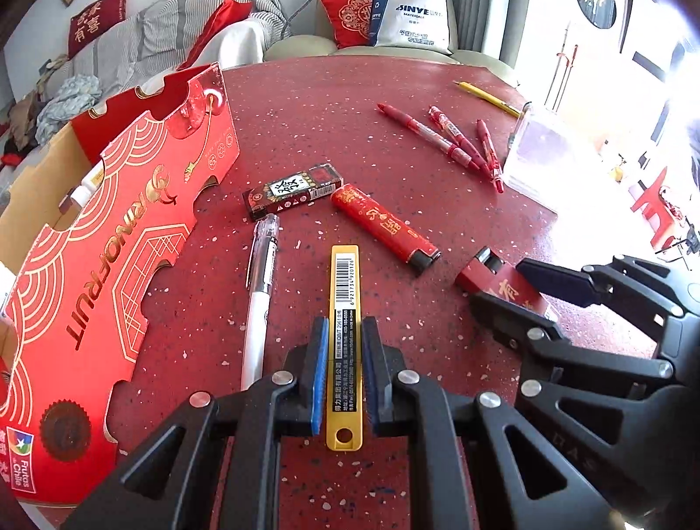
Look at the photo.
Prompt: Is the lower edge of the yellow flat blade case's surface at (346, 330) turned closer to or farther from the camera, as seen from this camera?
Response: closer

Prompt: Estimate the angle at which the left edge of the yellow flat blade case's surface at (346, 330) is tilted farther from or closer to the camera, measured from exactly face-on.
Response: farther by 1°

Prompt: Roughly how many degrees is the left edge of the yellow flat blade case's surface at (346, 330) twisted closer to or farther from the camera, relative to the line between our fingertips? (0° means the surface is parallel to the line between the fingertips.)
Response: farther by 3°

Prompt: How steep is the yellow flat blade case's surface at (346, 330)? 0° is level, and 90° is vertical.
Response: 2°

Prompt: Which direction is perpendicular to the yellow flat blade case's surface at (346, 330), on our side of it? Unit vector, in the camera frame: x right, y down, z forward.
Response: x=-0.01, y=-0.55, z=-0.83

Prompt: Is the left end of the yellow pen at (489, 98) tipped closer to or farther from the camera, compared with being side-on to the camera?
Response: farther

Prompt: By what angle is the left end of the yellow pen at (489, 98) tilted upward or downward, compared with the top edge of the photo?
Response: up by 28°

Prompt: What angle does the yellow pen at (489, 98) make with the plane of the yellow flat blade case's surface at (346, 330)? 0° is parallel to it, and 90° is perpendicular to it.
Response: 5°

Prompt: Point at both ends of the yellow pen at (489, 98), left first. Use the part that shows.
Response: (455, 81) and (521, 117)

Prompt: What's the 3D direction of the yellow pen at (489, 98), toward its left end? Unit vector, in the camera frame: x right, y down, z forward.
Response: x=-0.70, y=-0.63, z=0.34

